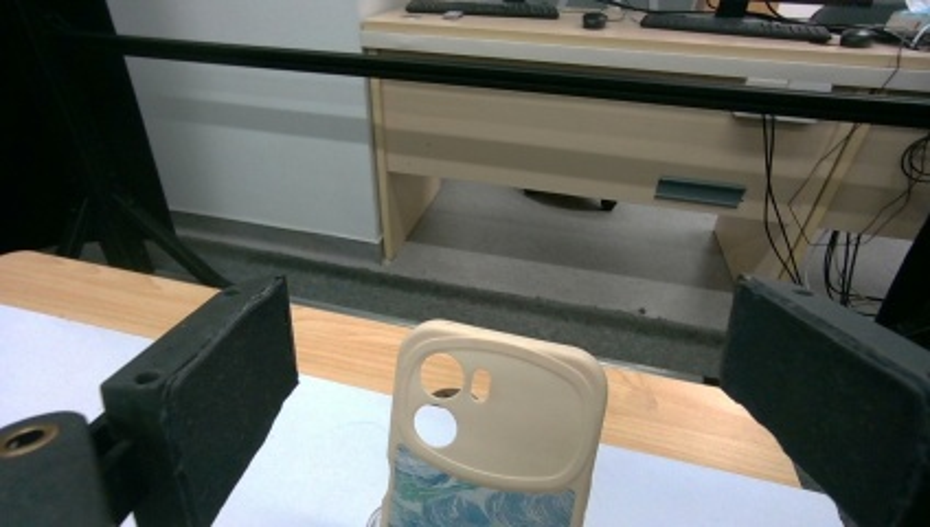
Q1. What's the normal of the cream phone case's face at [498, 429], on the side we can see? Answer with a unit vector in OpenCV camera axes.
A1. (-0.24, 0.13, -0.96)

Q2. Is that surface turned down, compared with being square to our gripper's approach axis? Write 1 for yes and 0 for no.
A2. 0

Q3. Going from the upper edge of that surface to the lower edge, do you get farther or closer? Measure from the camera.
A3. farther

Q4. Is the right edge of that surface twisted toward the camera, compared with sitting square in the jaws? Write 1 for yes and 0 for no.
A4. 1

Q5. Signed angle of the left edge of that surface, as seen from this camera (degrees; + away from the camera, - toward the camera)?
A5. 12

